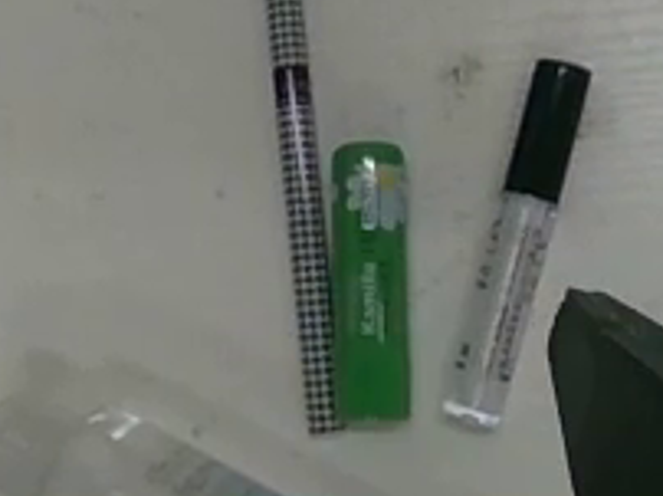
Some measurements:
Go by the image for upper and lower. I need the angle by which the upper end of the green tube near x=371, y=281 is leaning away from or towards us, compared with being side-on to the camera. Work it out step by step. Ends: upper x=369, y=142; lower x=373, y=422
Axis, lower to upper (right, down, forward): x=-0.01, y=-1.00, z=0.02
Result: 0°
